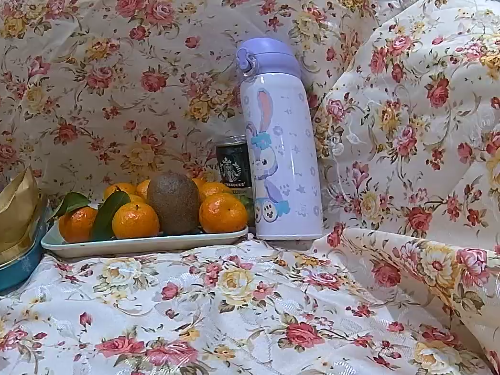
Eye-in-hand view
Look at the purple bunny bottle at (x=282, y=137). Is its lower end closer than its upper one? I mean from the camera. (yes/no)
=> Yes.
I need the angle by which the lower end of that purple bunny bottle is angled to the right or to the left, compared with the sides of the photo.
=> To the right by 6 degrees.
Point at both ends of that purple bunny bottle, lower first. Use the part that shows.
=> (x=288, y=239) and (x=266, y=37)
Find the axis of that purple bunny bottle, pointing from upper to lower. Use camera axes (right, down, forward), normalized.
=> [0.03, 0.99, -0.10]
